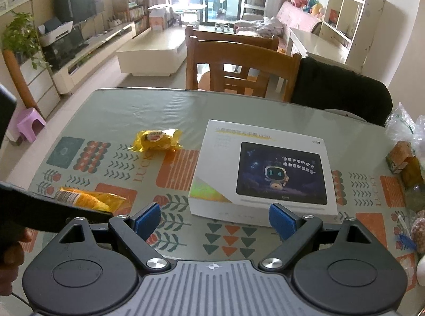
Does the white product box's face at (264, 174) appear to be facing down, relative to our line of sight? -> No.
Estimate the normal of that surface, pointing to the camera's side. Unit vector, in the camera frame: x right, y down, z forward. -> [0.03, -0.61, -0.79]
